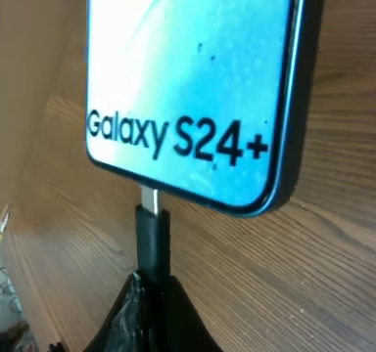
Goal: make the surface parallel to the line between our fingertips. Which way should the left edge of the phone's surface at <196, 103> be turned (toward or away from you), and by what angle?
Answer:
Turn it toward me by 49 degrees
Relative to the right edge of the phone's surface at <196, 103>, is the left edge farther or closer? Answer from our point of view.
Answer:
Farther
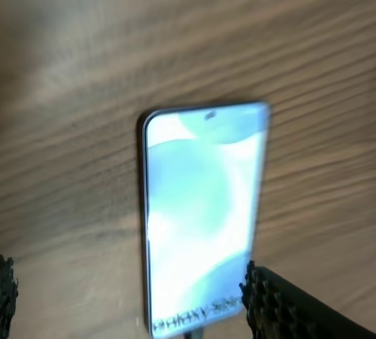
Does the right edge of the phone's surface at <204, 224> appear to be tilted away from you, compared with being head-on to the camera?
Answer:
Yes
